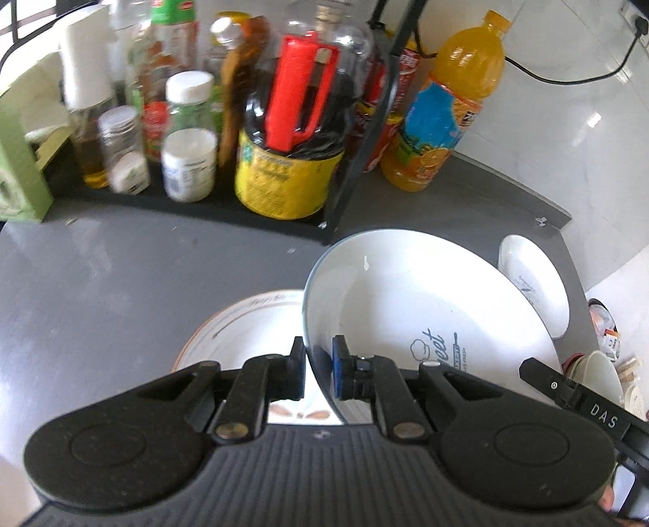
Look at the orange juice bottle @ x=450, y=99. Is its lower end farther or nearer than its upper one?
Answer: Farther.
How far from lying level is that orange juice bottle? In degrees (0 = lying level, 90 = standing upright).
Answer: 84 degrees.
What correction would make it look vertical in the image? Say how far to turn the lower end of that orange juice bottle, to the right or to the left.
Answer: Turn it 30 degrees to the right.
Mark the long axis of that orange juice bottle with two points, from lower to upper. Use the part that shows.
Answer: x=398, y=187 and x=497, y=13
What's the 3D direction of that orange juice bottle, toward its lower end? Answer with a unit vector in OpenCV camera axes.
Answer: (-0.30, 0.59, 0.74)
